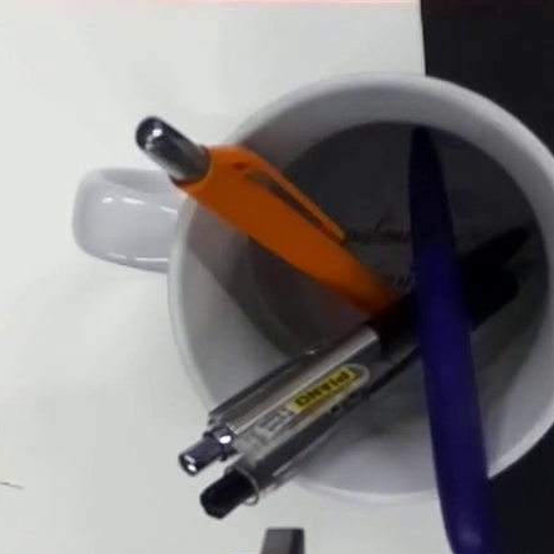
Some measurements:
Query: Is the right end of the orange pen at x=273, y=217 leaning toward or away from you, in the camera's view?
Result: Away.
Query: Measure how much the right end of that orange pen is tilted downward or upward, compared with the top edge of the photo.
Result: Down by 37°.
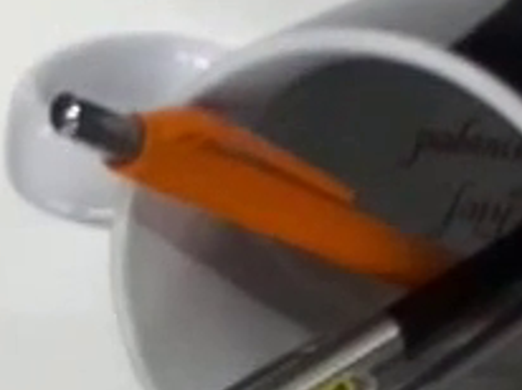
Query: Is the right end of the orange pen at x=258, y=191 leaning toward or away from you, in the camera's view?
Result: Away.
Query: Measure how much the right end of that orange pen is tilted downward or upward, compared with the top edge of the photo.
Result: Down by 24°.
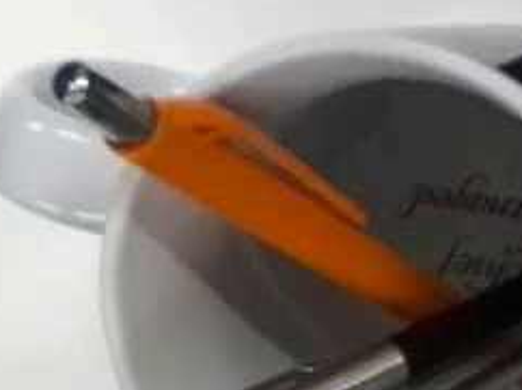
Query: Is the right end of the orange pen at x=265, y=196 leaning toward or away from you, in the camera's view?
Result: Away.
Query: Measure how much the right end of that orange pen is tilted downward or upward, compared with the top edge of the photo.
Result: Down by 33°.
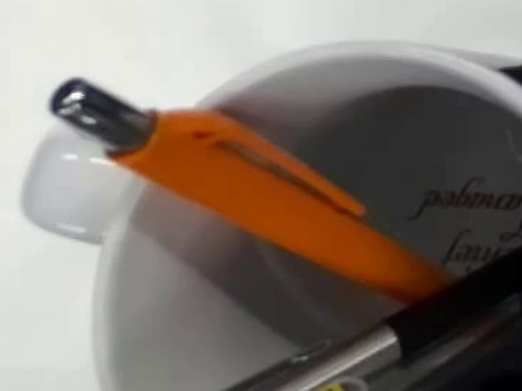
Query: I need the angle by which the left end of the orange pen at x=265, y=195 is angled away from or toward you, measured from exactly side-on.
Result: Toward by 39°.
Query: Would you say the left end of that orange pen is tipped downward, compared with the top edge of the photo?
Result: No.
